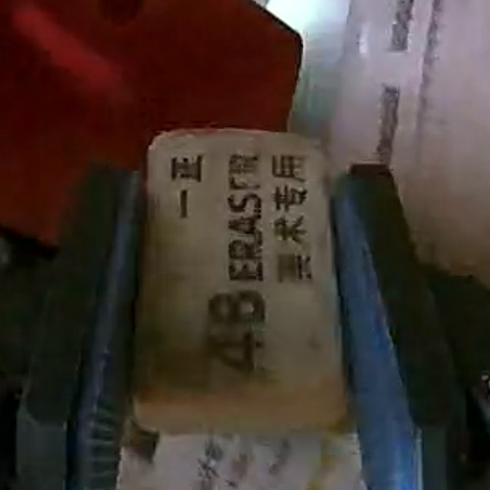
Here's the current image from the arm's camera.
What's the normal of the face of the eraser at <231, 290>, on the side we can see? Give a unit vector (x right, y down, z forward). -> x=0.05, y=-0.58, z=-0.81
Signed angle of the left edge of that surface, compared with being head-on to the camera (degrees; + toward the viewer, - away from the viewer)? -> 3
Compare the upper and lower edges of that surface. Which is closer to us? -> Lower.
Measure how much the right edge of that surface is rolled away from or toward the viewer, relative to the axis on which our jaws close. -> 2° away.
